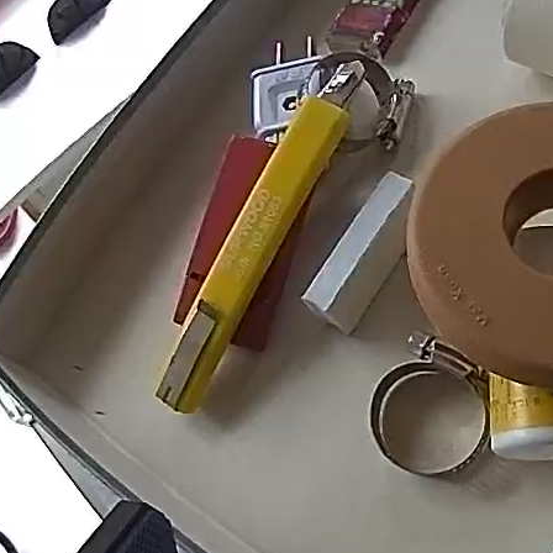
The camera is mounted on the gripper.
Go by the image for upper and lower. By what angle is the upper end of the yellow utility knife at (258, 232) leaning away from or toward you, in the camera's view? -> toward me by 4 deg
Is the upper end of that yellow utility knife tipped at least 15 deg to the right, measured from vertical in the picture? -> yes
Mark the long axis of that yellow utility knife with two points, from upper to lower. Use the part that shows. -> (355, 63) and (169, 406)
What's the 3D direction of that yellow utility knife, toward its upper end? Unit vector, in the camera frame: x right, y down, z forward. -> [0.47, -0.87, -0.11]
